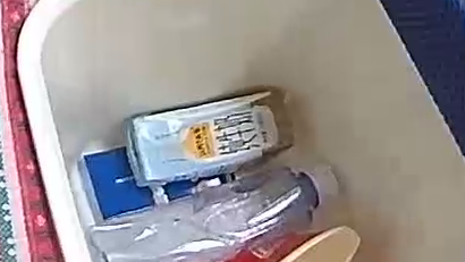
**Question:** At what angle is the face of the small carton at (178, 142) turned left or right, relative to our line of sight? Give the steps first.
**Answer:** Normal (right, down, forward): (0.13, -0.14, -0.98)
Result: Right by 4 degrees

